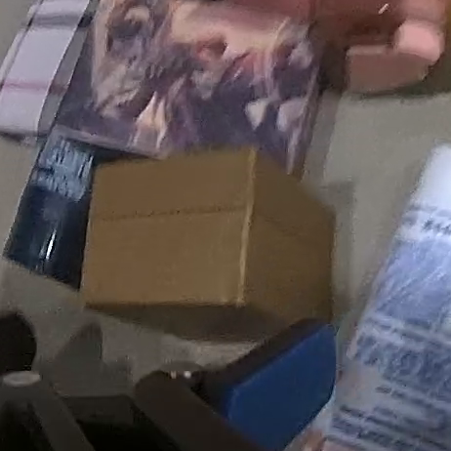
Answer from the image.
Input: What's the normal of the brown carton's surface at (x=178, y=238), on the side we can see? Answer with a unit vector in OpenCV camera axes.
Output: [-0.52, -0.26, -0.81]
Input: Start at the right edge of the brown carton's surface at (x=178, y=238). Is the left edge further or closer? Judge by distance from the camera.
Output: Further.
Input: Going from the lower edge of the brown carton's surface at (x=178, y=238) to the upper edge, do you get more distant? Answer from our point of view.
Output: Yes.
